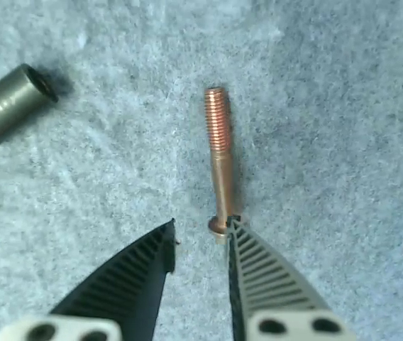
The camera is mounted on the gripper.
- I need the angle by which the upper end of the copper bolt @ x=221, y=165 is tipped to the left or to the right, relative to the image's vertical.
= left by 2°
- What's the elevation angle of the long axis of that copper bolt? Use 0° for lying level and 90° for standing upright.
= 2°
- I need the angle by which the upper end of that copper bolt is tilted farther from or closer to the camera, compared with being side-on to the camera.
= closer by 25°
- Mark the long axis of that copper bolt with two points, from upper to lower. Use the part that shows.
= x=218, y=87 and x=224, y=243
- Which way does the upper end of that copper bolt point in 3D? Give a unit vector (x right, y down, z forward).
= (-0.06, -0.91, -0.41)
